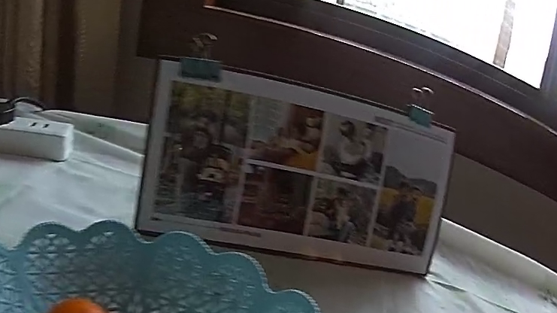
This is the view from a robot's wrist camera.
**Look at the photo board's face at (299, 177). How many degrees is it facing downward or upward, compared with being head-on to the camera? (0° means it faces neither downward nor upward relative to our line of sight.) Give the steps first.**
Normal (right, down, forward): [0.30, 0.07, -0.95]
Result: 7° down

